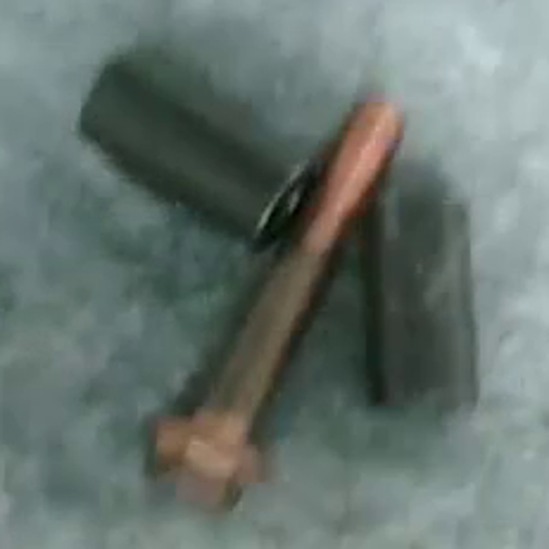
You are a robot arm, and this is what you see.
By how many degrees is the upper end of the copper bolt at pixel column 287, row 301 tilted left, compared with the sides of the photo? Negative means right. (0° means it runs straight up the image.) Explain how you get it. Ends: upper column 390, row 105; lower column 183, row 496
Result: -28
